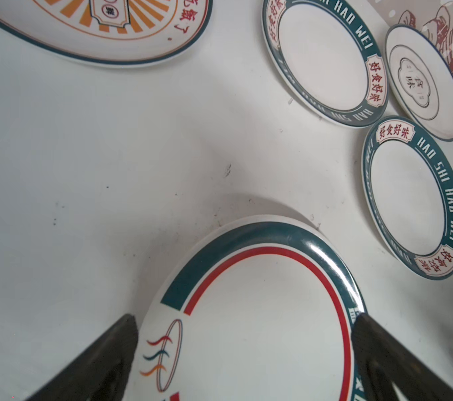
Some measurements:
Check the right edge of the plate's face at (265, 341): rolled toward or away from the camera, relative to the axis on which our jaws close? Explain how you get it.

Normal (right, down, forward): [0.34, -0.21, -0.92]
Line between the fingertips: [1.00, 0.00, -0.06]
Result: away from the camera

